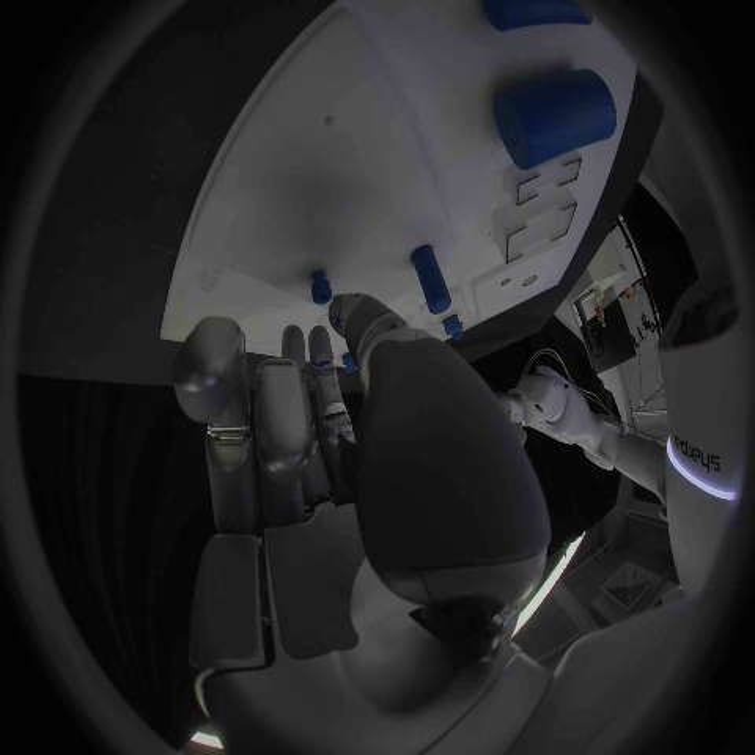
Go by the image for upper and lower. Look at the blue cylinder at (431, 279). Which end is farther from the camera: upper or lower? Upper.
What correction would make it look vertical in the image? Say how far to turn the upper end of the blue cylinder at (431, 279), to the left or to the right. Turn it 19° right.
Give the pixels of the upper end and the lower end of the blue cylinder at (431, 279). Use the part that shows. (419, 247) and (442, 311)
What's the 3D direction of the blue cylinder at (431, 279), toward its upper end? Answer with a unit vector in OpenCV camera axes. x=-0.29, y=-0.95, z=0.15
